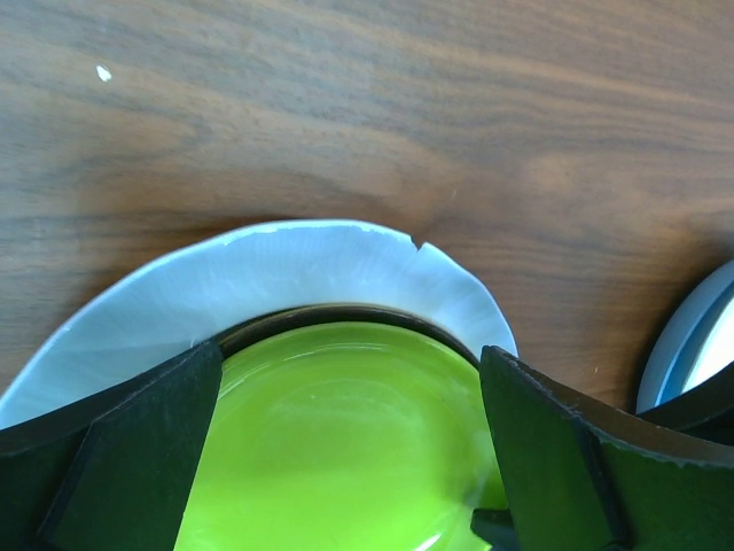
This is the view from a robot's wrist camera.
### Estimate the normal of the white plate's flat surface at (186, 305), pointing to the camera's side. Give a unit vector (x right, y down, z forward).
[0.44, 0.38, -0.82]

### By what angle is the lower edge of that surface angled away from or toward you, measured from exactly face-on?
26 deg away.

